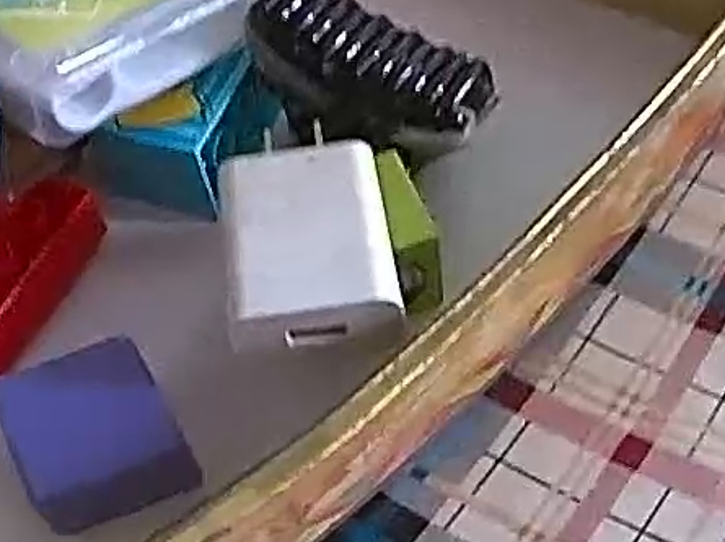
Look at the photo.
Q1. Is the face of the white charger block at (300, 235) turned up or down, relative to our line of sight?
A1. Up.

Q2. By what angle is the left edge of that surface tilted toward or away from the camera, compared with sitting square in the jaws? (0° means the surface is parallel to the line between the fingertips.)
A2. Away from the camera by 5 deg.

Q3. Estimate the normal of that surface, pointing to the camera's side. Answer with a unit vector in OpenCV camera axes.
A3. [-0.09, -0.56, -0.82]

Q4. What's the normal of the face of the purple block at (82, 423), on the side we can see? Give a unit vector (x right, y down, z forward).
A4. [-0.09, -0.62, -0.78]

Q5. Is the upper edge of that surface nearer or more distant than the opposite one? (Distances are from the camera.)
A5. More distant.

